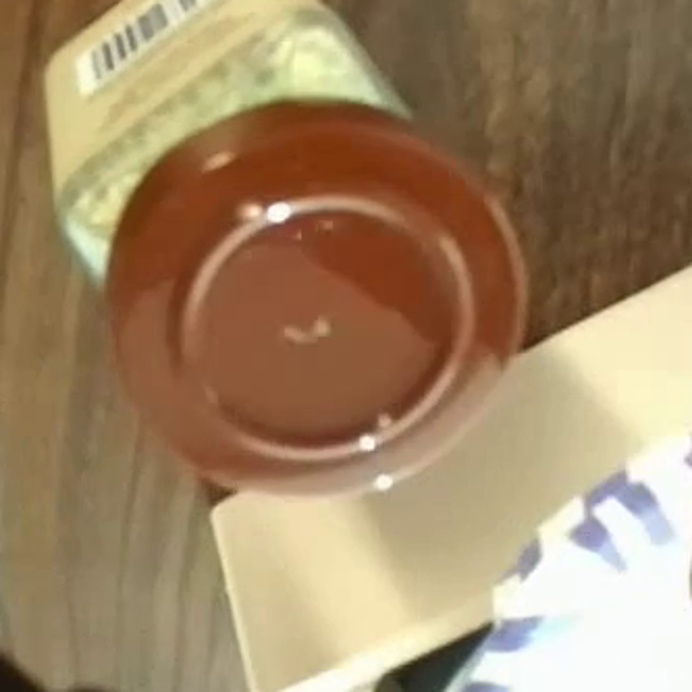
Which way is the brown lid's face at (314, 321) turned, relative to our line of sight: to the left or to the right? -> To the right.
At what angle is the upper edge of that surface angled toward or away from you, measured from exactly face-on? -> 27° toward me.
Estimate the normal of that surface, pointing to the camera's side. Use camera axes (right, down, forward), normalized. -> (0.22, 0.45, -0.86)
